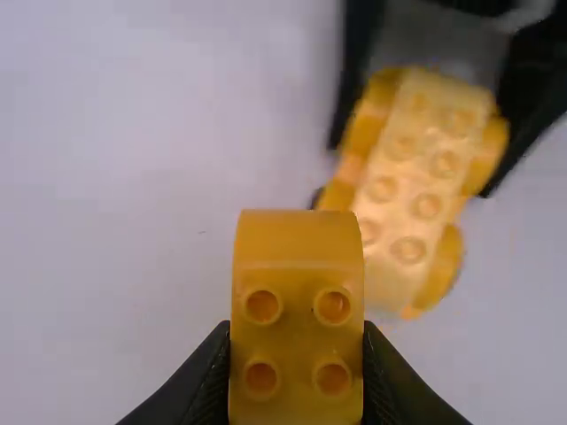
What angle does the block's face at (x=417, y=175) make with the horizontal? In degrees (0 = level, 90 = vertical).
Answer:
2 degrees
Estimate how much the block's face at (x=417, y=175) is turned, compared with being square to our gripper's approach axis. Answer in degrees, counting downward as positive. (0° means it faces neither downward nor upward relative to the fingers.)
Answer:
-34
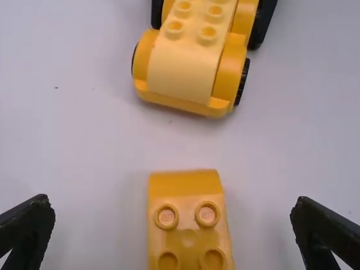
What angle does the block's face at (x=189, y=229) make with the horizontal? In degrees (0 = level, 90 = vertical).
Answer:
2 degrees
